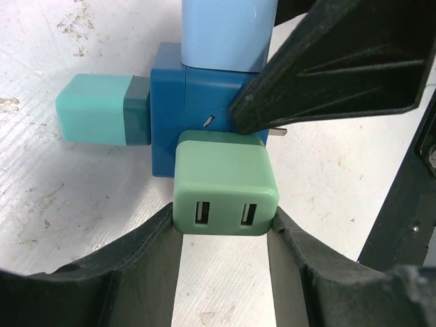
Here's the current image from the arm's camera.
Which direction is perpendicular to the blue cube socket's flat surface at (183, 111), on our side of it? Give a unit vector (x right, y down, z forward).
[-0.06, 0.54, -0.84]
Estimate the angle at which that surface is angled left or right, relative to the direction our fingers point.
0 degrees
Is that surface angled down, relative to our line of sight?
yes
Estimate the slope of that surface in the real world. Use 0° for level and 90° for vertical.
45 degrees
